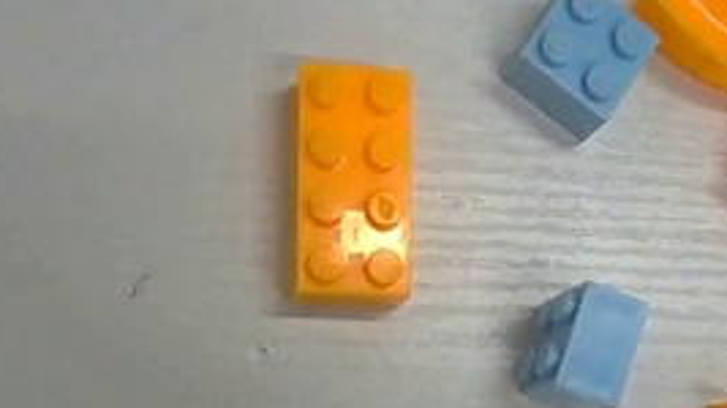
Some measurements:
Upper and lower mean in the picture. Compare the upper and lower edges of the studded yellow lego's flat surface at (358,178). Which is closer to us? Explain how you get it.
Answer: Normal (right, down, forward): (0.17, -0.24, -0.96)
Result: the lower edge
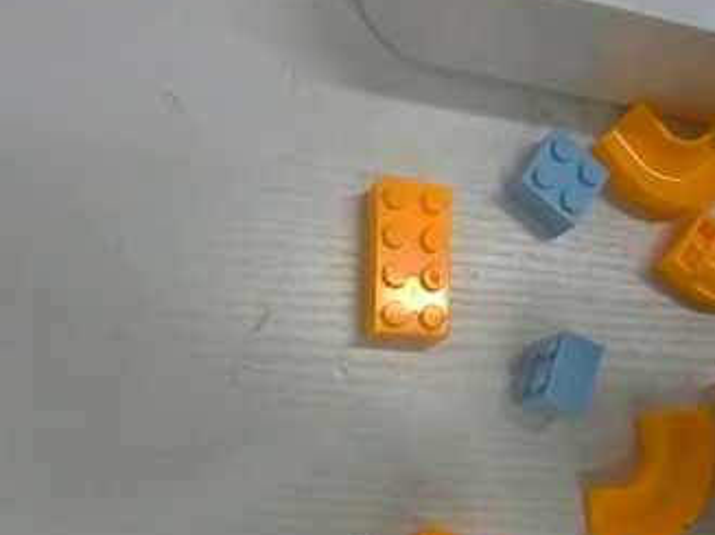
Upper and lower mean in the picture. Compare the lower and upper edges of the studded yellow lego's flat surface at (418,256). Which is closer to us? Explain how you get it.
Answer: Normal (right, down, forward): (0.26, -0.23, -0.94)
Result: the lower edge
